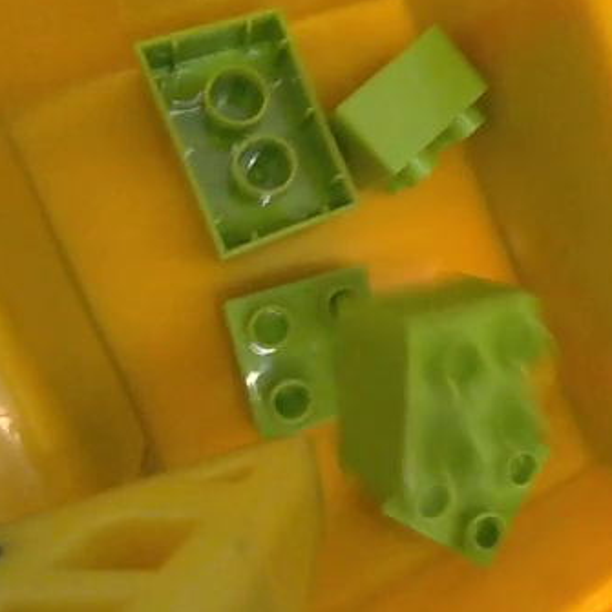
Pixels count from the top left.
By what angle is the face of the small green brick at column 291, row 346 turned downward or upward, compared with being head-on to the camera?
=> downward by 3 degrees
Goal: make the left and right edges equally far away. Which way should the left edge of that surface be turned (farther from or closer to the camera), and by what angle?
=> turn it farther from the camera by 8 degrees
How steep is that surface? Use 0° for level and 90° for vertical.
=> 2 degrees
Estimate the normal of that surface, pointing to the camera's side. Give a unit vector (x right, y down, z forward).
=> x=0.16, y=0.01, z=-0.99
